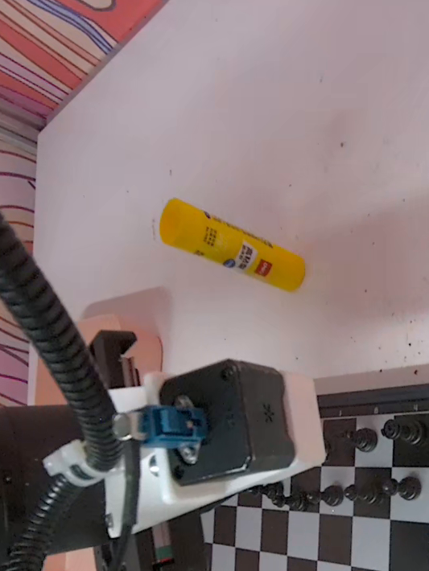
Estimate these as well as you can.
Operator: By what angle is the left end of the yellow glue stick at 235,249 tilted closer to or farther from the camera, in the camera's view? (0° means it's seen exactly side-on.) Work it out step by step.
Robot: Ends: left 161,216; right 303,279
Axis, right to left (right, down, forward): (-0.82, -0.25, -0.51)
Result: closer by 32 degrees
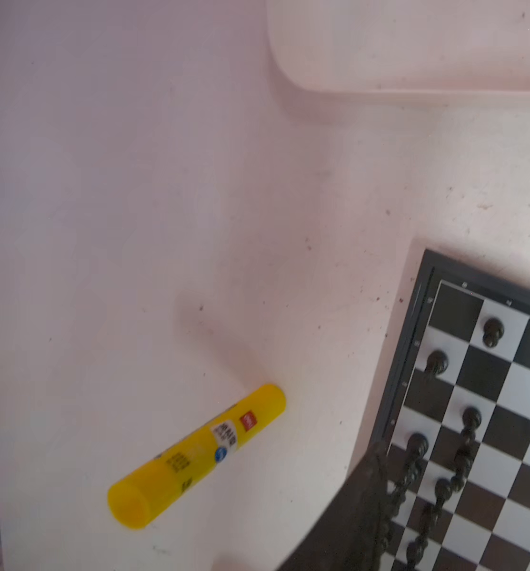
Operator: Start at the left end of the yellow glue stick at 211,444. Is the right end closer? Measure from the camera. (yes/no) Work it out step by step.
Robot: Ends: right 282,390; left 114,517
Axis, left to right (right, down, forward): (0.67, -0.22, 0.71)
Result: no
